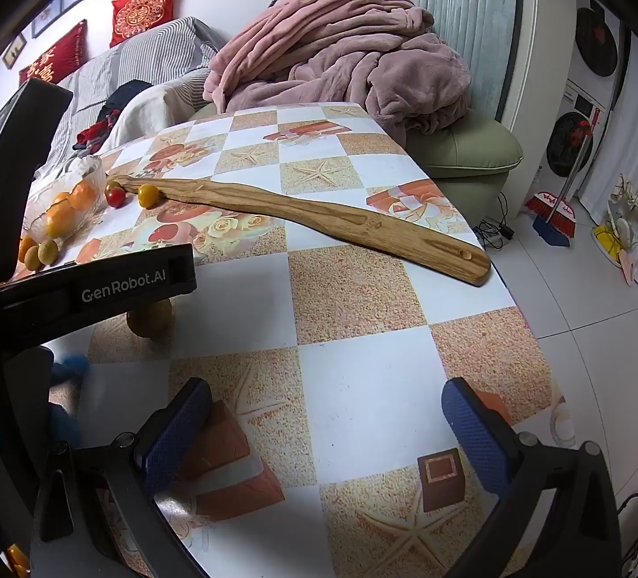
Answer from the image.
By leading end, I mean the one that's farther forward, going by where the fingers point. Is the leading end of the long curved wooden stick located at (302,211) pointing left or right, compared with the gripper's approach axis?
left
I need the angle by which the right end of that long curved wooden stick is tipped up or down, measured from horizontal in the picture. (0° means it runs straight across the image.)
down by 13°
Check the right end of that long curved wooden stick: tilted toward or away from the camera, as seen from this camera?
toward
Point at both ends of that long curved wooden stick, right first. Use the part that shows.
(489,271) and (110,181)
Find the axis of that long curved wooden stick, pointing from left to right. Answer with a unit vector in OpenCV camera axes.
(0.91, 0.32, -0.28)
